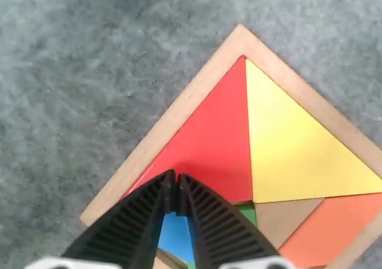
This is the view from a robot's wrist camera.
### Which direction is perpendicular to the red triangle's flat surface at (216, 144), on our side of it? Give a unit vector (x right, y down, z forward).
(-0.04, 0.10, -0.99)

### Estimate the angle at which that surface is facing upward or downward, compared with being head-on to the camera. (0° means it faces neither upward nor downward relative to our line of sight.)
down by 8 deg

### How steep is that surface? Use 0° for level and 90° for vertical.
3 deg

